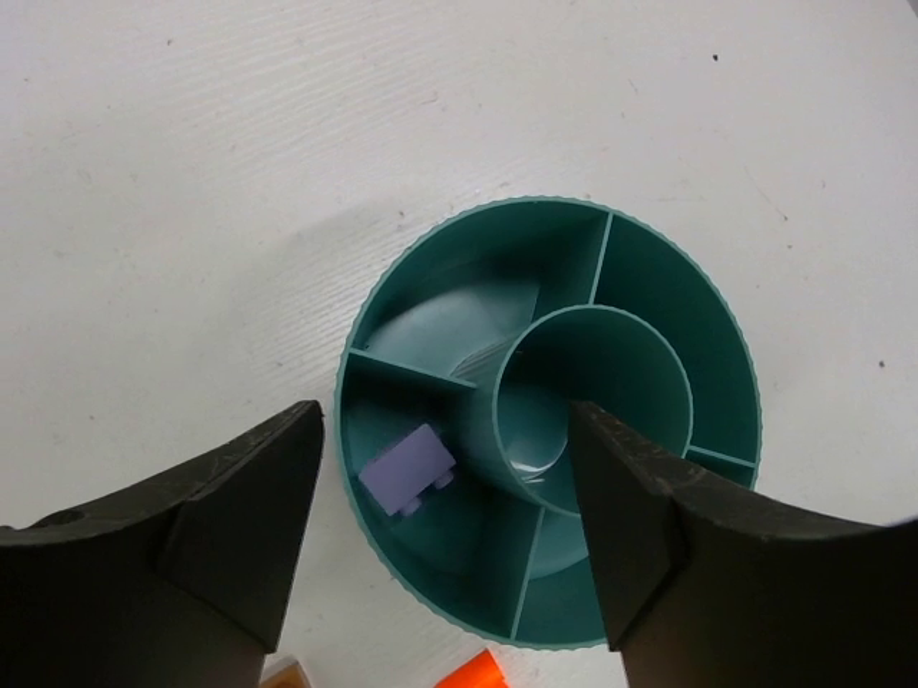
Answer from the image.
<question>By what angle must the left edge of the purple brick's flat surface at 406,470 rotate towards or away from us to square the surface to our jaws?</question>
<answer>turn it 12° away from us</answer>
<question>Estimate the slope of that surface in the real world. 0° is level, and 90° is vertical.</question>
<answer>5°</answer>
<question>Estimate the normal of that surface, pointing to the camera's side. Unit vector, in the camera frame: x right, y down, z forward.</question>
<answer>[0.20, -0.07, -0.98]</answer>
